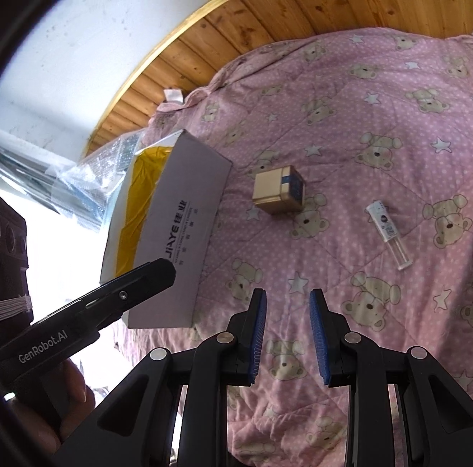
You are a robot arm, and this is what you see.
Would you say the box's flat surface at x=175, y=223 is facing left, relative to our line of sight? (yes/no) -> No
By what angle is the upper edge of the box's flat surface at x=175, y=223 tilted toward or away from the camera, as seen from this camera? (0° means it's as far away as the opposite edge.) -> Toward by 6°
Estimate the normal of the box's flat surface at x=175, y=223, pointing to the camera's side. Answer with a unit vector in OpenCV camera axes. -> (0.71, 0.12, -0.69)
